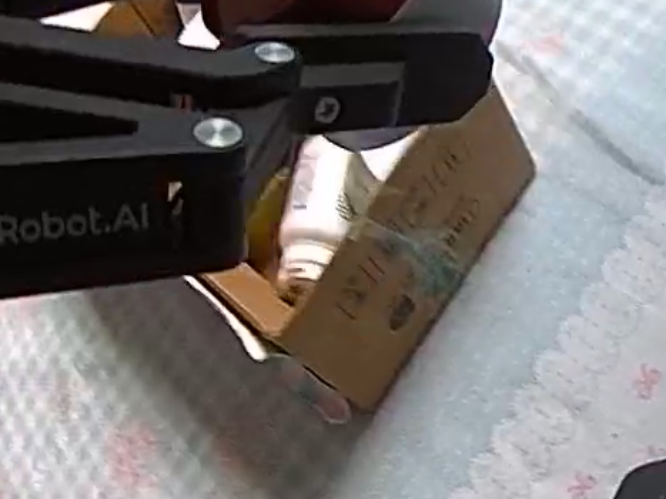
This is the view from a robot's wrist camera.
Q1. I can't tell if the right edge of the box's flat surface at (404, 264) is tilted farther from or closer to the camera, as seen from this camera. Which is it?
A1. Farther

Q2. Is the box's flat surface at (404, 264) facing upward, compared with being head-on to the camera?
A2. No

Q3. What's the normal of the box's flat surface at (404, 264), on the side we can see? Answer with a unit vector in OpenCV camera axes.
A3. [0.64, 0.42, -0.64]

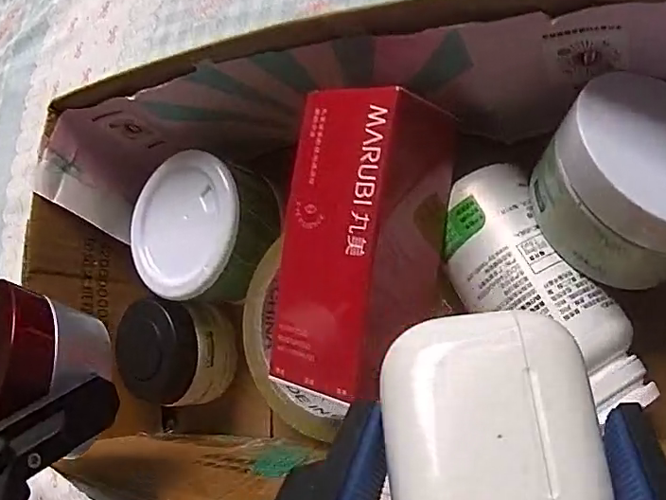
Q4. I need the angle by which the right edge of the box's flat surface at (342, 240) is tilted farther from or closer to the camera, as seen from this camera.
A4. Closer by 39°

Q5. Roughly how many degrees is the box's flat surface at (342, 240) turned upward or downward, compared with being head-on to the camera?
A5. Up by 6°

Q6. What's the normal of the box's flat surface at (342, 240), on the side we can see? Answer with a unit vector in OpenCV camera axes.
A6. [-0.64, -0.07, -0.77]

